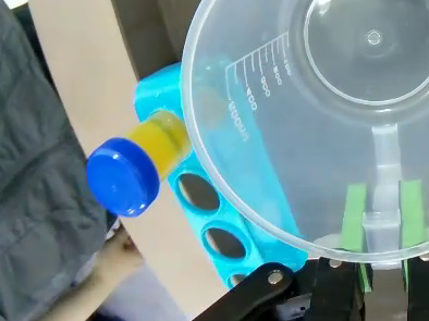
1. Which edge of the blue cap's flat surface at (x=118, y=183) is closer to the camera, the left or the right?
The right edge
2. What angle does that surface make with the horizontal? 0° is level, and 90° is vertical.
10 degrees
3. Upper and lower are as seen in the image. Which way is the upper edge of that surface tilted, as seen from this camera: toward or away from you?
Toward me
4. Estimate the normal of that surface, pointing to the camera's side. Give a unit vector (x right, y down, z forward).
[-0.32, 0.40, -0.86]
